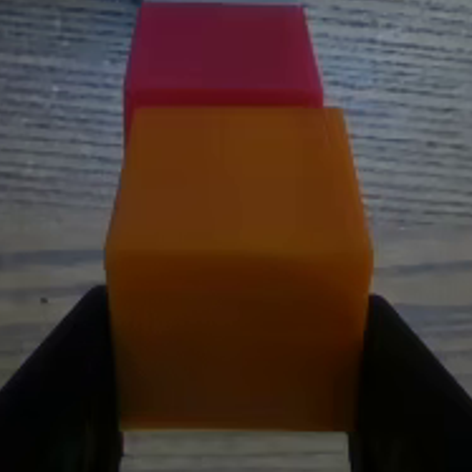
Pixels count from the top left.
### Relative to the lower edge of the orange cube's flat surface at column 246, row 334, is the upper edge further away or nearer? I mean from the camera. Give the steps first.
Normal (right, down, forward): (0.00, 0.55, -0.84)
Result: nearer

